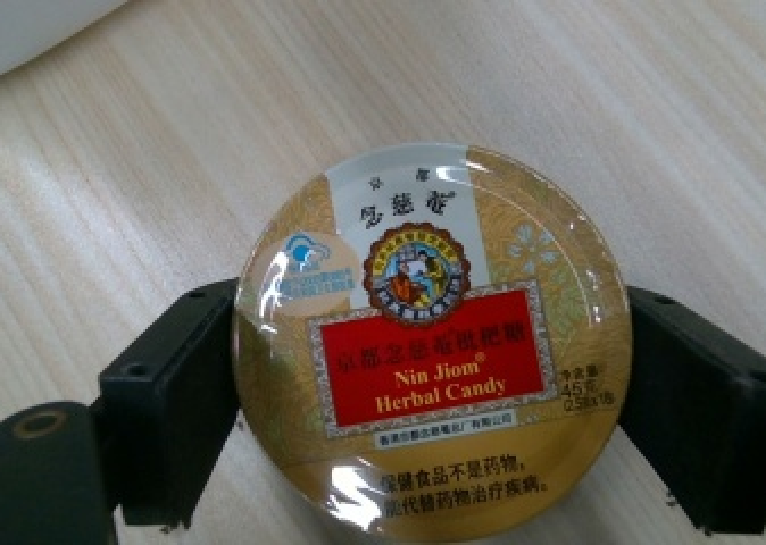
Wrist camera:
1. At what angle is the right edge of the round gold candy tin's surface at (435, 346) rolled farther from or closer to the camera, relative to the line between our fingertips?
2 degrees closer to the camera.
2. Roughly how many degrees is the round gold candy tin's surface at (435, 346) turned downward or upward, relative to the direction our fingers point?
21 degrees upward.
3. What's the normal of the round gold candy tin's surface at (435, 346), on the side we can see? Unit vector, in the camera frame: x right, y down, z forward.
(0.00, -0.05, -1.00)
